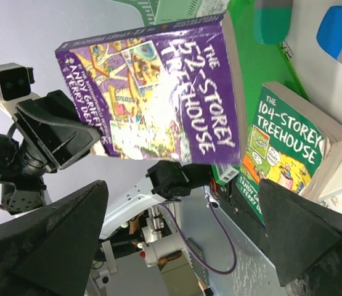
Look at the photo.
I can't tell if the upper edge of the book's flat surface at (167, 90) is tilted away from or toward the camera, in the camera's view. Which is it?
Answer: Toward.
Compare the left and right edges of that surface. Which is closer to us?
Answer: The right edge.
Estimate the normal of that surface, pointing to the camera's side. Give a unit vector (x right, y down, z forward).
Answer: [-0.47, 0.51, -0.71]
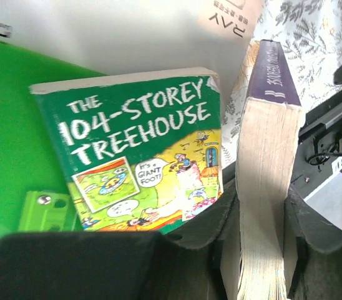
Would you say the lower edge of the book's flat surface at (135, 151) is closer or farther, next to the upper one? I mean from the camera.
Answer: Farther.
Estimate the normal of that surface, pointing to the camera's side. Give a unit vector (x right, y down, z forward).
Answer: [0.35, 0.38, -0.86]
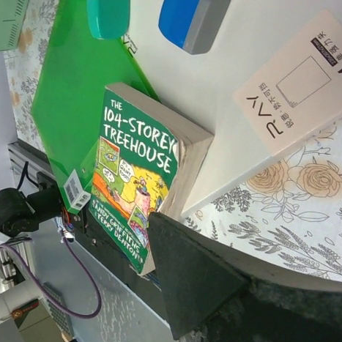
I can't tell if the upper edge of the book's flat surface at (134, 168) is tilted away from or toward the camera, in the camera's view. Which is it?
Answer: Toward.
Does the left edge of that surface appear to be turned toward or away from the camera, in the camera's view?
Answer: Away.
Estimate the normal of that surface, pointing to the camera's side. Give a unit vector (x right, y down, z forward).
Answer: [-0.70, 0.27, -0.66]
